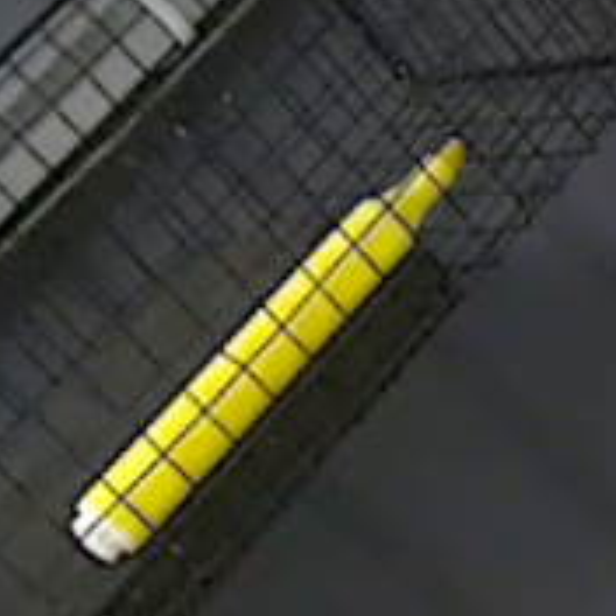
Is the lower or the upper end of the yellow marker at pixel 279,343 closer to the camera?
Lower.
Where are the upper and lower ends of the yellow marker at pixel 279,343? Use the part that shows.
461,146 and 88,550
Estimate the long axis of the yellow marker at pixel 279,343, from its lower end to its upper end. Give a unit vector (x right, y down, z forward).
x=0.66, y=-0.70, z=0.28
